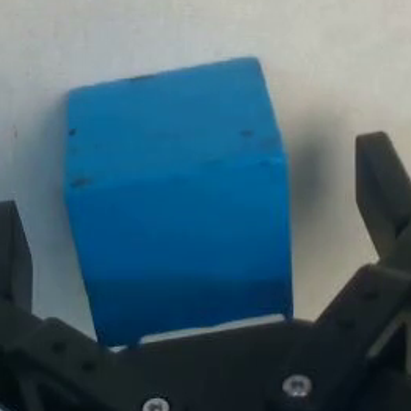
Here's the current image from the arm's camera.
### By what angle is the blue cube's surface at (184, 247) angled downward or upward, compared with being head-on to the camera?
Down by 34°

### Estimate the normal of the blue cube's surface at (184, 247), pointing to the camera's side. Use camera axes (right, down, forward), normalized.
[0.08, 0.52, -0.85]

